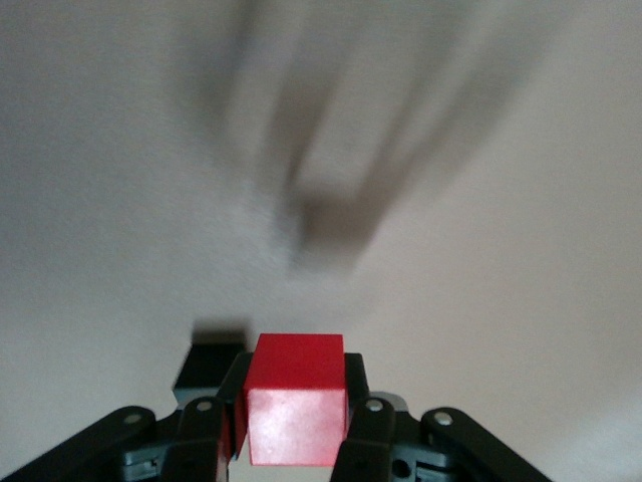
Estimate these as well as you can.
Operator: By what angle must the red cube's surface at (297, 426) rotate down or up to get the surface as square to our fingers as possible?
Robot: Turn it up by 9°.
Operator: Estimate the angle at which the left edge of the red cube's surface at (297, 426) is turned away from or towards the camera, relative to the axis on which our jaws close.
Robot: Away by 1°.
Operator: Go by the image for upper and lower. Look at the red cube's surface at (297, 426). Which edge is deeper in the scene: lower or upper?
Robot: Lower.
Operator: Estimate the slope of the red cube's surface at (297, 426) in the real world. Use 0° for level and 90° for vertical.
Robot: 17°.
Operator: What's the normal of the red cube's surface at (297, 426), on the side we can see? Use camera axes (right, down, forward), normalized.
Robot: (-0.03, 0.24, -0.97)
